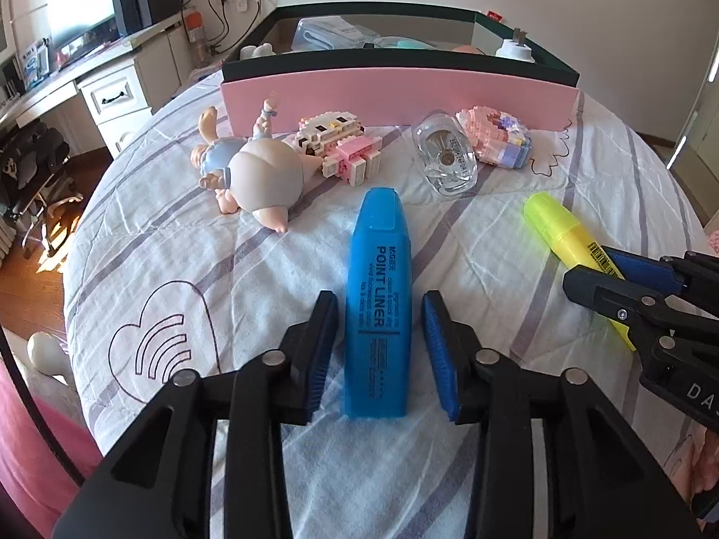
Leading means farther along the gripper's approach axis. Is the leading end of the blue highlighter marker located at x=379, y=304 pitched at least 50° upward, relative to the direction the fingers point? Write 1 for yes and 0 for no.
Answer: 0
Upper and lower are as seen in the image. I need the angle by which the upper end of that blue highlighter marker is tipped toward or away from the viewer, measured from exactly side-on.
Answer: Away by 21°.
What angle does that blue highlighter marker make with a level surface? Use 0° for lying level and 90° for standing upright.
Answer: 7°.
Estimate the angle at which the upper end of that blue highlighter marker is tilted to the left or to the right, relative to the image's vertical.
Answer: Right by 1°.
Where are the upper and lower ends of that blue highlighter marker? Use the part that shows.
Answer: x=380, y=187 and x=377, y=419
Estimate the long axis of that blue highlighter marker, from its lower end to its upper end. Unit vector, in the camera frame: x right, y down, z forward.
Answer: (0.04, -0.91, 0.42)
